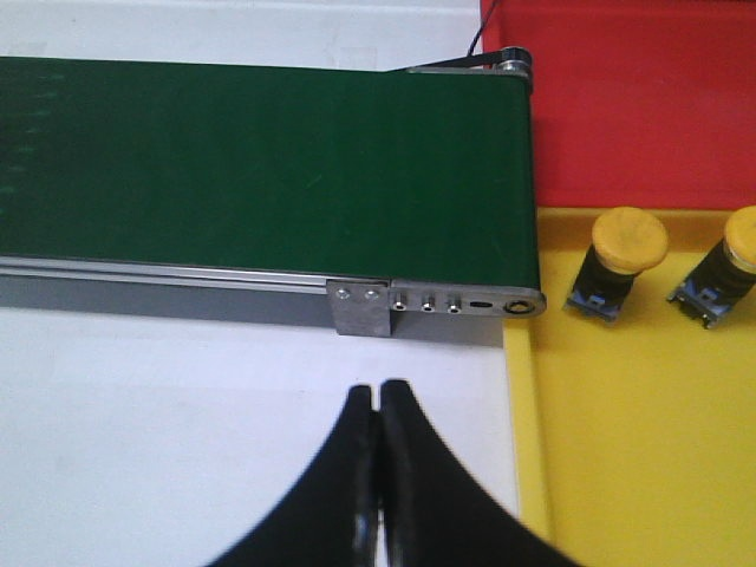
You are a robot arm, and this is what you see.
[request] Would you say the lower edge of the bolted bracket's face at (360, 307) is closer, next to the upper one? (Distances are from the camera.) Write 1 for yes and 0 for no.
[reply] 0
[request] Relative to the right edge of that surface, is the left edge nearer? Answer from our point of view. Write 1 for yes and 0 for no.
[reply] 0
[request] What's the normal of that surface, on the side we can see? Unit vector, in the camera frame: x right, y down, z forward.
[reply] x=-0.09, y=0.88, z=-0.47
